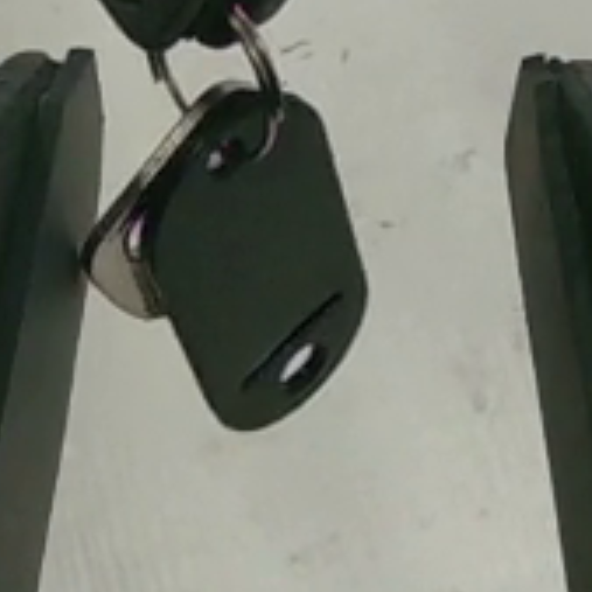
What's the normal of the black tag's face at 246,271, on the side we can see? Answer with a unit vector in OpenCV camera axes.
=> [0.58, 0.40, -0.71]
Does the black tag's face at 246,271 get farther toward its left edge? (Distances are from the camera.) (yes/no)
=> No
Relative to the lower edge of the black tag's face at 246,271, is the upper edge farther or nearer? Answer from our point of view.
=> Nearer
